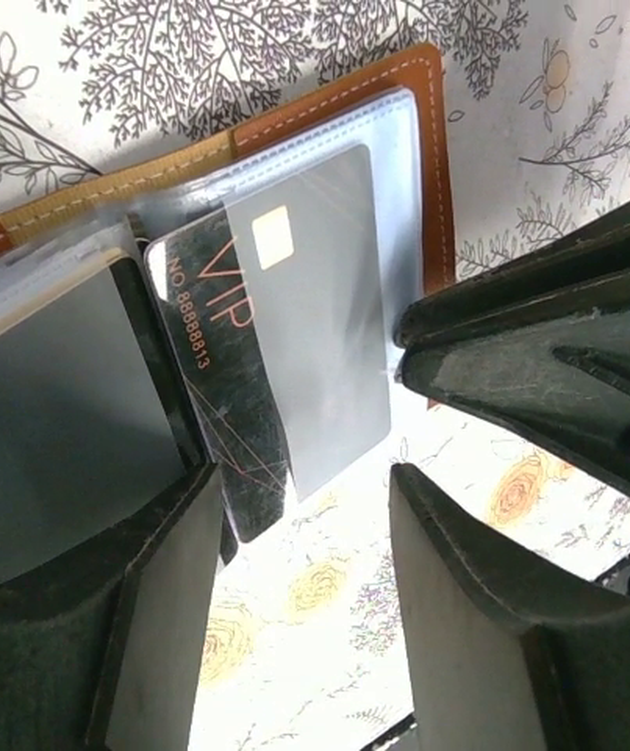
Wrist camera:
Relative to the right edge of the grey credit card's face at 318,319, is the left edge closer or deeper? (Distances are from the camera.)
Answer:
Closer
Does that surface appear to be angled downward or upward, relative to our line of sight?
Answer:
Downward
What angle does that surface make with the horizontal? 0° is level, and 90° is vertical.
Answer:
3°
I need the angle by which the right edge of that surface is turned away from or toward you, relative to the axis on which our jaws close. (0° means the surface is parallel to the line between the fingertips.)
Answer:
41° away from me
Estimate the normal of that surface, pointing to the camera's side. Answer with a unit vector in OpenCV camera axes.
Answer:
x=0.65, y=0.38, z=-0.66
